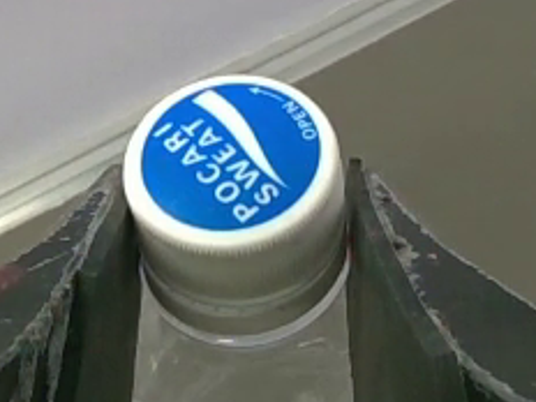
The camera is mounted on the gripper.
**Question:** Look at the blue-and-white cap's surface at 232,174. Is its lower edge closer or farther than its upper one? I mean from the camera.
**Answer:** Closer

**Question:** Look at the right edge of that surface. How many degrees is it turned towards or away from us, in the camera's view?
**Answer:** 6° towards

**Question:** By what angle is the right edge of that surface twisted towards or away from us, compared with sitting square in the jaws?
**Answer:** 4° towards

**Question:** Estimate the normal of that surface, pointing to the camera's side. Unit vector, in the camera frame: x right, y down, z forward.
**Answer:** (-0.05, -0.52, -0.85)

